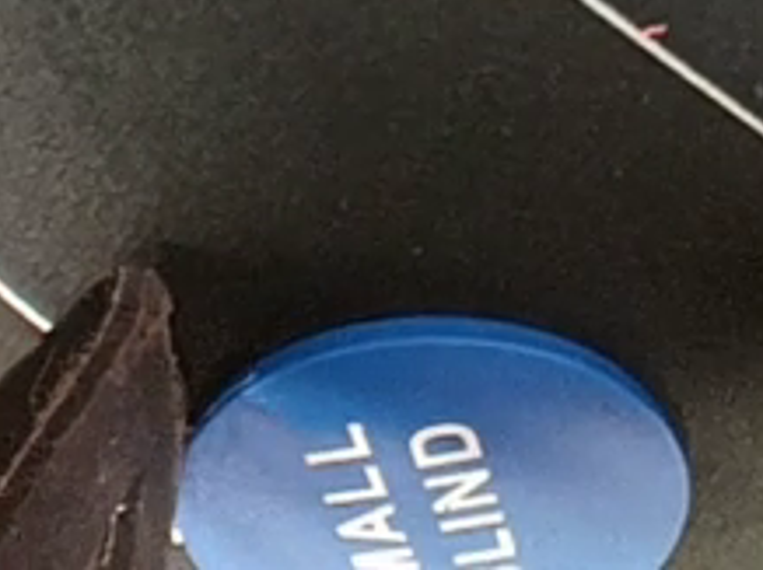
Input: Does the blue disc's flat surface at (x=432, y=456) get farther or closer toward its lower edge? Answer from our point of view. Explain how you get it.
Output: Normal (right, down, forward): [-0.01, 0.56, -0.83]
Result: farther
